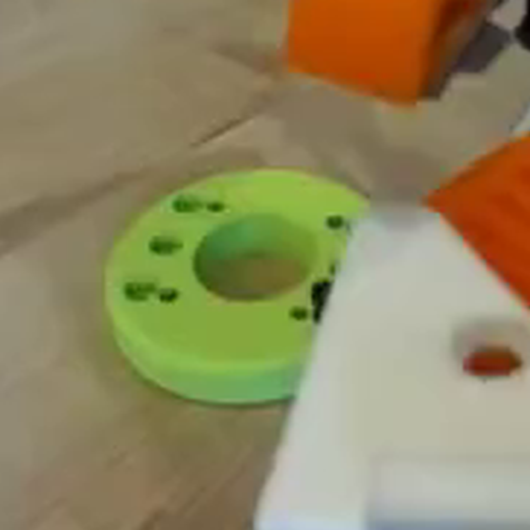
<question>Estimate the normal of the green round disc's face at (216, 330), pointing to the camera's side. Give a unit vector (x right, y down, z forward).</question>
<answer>(-0.11, -0.69, -0.71)</answer>
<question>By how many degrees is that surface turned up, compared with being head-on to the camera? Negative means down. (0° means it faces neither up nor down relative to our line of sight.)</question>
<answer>41</answer>
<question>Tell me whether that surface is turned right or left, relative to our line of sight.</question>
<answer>Left.</answer>
